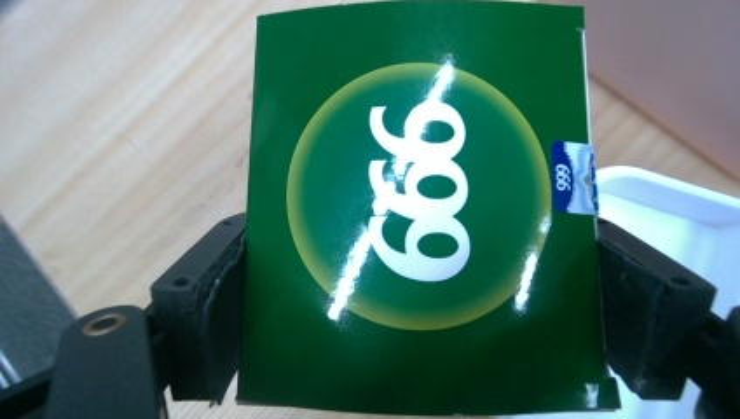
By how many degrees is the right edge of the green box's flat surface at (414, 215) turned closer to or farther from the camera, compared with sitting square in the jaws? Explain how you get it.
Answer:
Normal (right, down, forward): [-0.07, -0.09, -0.99]
Line between the fingertips: [1.00, 0.00, 0.00]
Result: 4° closer
